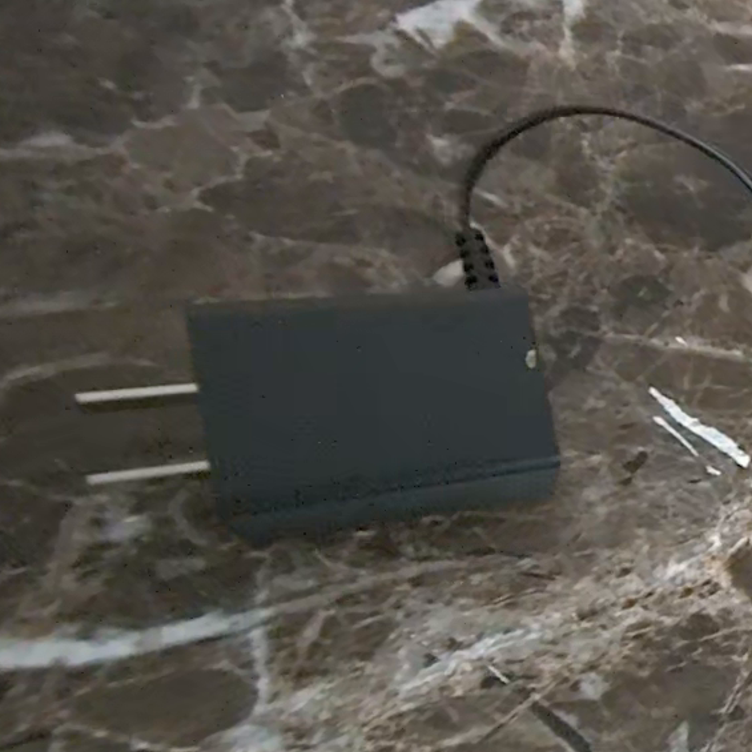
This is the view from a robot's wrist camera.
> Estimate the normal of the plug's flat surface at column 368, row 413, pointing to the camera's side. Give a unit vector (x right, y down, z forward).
x=-0.05, y=-0.31, z=-0.95
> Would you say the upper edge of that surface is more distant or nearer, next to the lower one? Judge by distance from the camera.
more distant
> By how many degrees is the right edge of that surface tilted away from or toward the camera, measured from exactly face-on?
4° toward the camera
